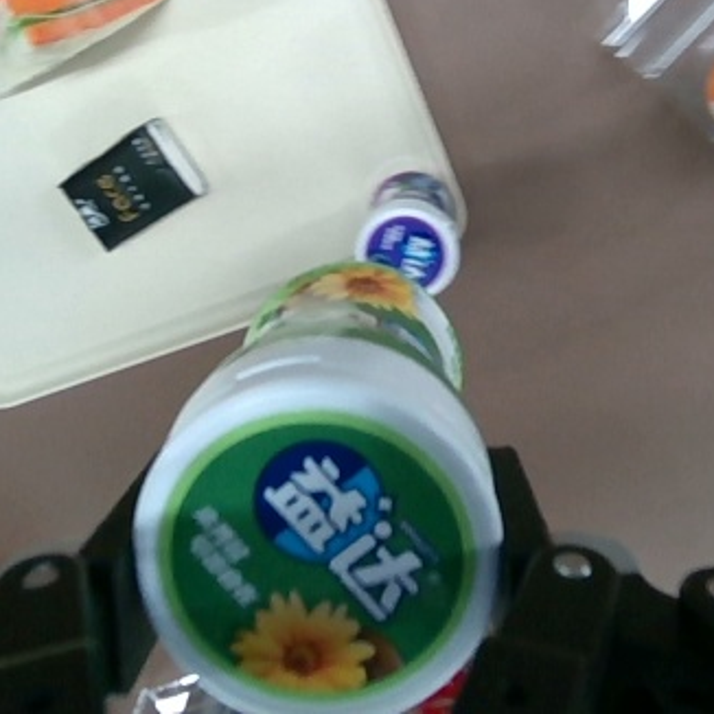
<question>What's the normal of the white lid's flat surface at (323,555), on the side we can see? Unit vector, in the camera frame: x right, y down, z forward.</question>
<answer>[-0.07, 0.32, -0.95]</answer>
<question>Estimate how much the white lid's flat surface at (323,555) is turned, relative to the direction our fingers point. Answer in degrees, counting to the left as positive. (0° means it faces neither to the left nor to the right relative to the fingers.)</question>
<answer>2</answer>
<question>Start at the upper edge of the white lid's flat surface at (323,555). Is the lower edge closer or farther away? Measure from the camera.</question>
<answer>Farther away</answer>
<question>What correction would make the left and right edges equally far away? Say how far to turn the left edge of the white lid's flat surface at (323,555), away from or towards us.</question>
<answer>Turn it 7 deg towards us</answer>
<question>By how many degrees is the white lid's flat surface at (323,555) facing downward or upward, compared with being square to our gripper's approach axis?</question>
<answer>0 deg</answer>
